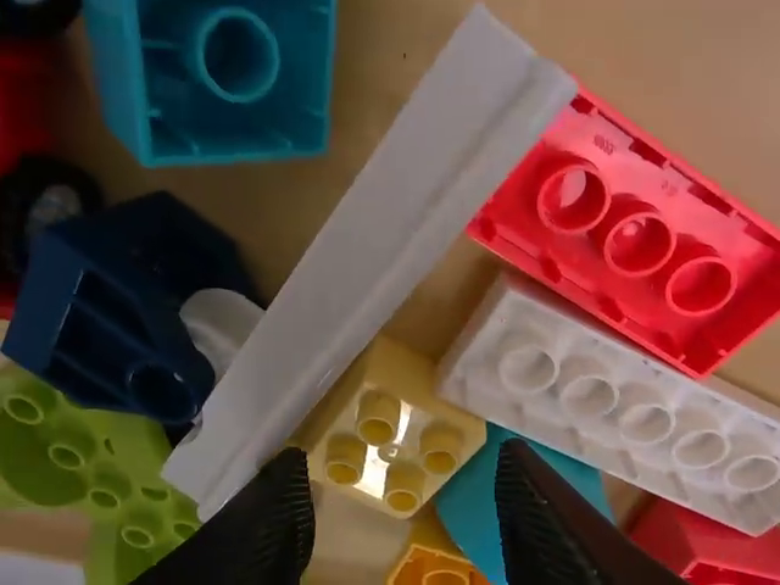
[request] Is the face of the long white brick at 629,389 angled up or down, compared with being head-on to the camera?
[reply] down
